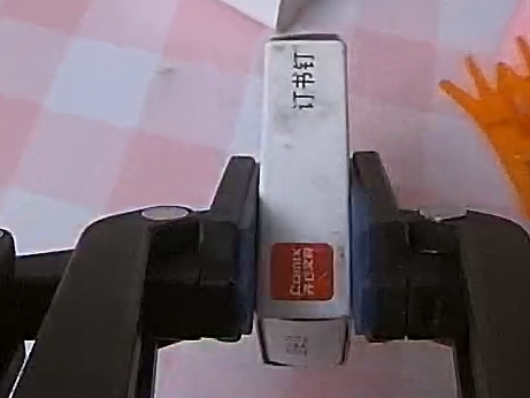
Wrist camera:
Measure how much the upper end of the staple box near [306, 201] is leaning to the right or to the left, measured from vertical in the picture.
0°
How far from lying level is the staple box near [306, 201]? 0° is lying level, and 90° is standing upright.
3°
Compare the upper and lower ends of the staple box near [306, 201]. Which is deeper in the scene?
Upper
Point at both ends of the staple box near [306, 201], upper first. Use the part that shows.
[305, 36] and [307, 366]
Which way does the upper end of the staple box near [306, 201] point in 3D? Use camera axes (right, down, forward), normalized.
(0.03, -0.85, 0.52)
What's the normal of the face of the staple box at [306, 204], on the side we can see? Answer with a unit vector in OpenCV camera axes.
(-0.01, -0.53, -0.85)
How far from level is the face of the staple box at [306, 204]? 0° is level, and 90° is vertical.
7°
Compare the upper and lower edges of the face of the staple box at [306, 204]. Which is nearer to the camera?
Lower
